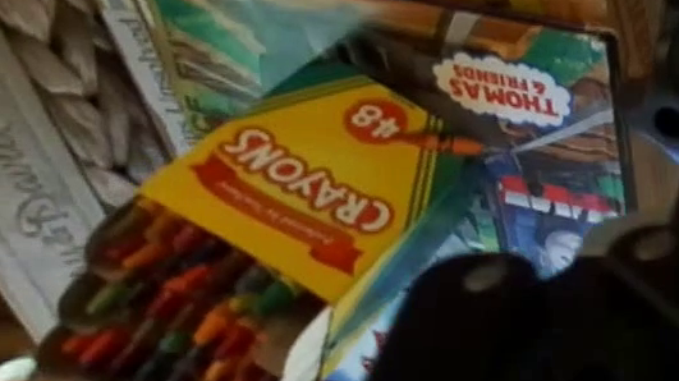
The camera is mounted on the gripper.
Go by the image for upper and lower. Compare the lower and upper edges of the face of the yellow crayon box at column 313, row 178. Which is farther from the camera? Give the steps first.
Normal (right, down, forward): x=0.08, y=-0.59, z=-0.80
Result: the upper edge
